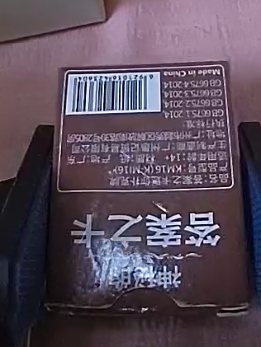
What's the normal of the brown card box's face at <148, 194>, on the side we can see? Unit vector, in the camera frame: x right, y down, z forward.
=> (-0.13, -0.33, -0.94)
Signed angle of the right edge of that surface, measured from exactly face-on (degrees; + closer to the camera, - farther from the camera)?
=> 6
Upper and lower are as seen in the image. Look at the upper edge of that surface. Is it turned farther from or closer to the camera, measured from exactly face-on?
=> farther
